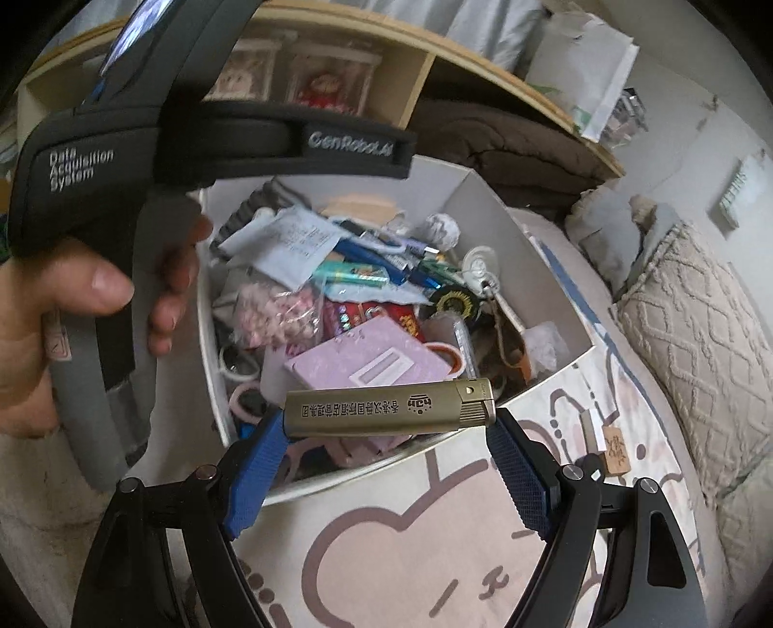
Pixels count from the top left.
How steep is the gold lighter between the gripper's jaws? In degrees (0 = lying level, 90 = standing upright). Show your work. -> Ends: left x=283, y=414; right x=494, y=401
Axis, right to left (right, down, forward): [-1.00, 0.08, 0.05]
Up: [0.34, -0.62, -0.71]
Result: 25 degrees.
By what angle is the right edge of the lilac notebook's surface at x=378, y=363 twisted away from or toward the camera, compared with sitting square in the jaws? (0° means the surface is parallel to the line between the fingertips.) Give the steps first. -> Normal (right, down, forward): [0.42, -0.64, -0.64]
Line between the fingertips: [1.00, 0.00, -0.01]
Result: Away from the camera by 25 degrees.
